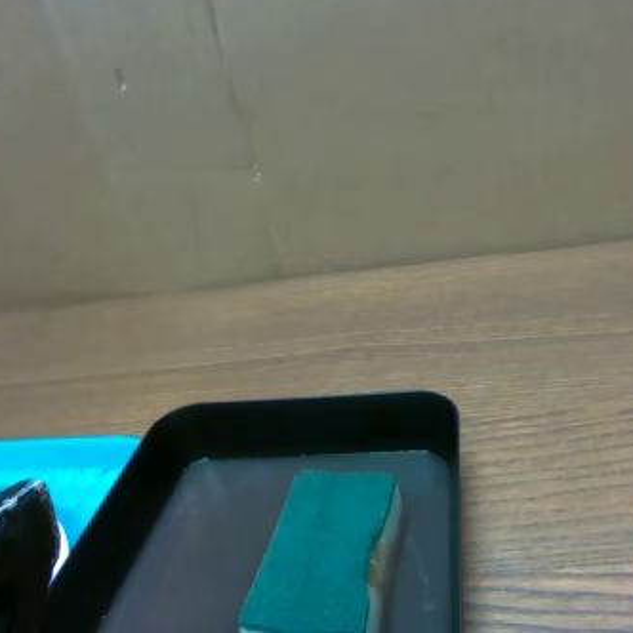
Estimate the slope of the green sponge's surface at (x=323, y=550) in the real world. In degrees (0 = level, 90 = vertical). 1°.
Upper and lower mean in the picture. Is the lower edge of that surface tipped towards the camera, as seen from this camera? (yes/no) Yes.
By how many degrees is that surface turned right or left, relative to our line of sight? 14° left.
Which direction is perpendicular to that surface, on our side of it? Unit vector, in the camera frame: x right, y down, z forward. (-0.18, -0.87, -0.45)
